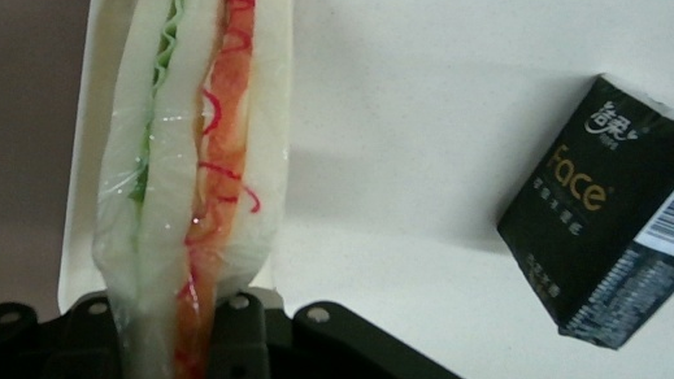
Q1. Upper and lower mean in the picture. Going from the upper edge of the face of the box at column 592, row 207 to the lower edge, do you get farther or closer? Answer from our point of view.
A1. Closer

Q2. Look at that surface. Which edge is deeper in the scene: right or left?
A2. Left

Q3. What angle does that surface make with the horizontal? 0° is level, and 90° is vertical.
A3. 87 degrees

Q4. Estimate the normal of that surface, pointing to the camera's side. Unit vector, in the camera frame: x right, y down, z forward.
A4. x=-0.89, y=-0.31, z=-0.34

